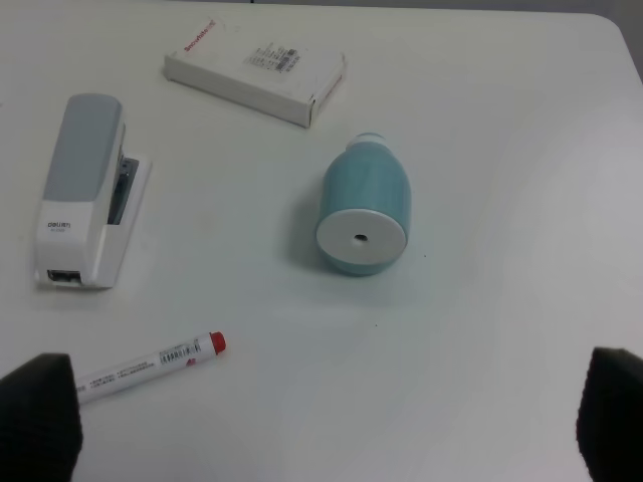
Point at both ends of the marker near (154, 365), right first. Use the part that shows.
(225, 339) and (76, 393)
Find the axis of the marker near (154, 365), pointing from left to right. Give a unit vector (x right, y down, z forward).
(0.91, -0.30, 0.27)
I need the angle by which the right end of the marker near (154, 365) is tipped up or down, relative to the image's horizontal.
20 deg up
